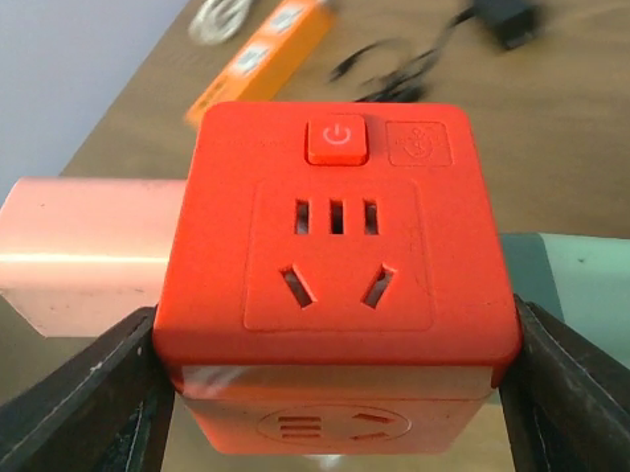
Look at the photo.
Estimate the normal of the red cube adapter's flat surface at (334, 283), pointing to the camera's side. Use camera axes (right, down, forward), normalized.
(-0.03, -0.52, -0.85)
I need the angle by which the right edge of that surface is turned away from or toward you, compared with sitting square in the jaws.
1 degree away
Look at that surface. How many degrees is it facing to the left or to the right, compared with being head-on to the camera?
0 degrees
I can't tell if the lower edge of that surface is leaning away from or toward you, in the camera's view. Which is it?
Toward
